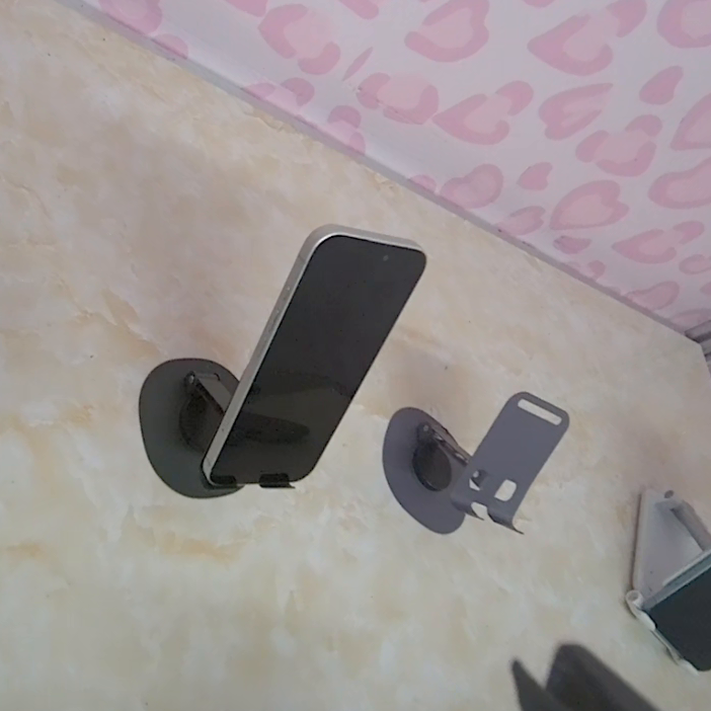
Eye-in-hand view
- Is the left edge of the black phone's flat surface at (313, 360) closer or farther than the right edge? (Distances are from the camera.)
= closer
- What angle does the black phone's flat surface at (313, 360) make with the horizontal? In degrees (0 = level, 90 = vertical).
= 61°
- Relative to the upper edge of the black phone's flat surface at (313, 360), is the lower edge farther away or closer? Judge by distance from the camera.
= farther away
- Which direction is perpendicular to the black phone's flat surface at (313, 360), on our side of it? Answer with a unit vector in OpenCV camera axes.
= [0.51, 0.62, -0.60]
